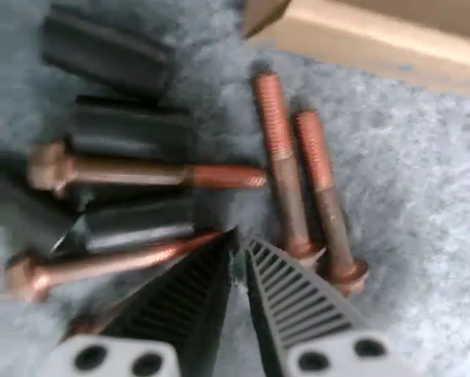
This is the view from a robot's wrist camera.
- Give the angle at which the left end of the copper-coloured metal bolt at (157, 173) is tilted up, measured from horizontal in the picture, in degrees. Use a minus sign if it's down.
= 3
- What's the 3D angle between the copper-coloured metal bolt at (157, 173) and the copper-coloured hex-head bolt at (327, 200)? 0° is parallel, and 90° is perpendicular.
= 68°
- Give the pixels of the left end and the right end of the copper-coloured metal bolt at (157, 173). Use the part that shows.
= (29, 168) and (266, 178)
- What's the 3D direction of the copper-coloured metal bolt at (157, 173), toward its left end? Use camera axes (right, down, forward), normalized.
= [-0.95, -0.03, -0.31]
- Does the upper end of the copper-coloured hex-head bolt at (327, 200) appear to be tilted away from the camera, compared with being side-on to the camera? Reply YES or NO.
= NO
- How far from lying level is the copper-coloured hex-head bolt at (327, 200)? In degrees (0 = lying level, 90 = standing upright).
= 5°
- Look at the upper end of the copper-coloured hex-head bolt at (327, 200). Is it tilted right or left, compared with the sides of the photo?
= left
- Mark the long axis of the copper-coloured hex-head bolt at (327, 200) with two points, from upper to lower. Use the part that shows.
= (305, 110) and (350, 294)
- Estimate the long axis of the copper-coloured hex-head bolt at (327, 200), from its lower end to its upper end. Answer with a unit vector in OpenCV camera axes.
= [-0.29, -0.93, -0.23]
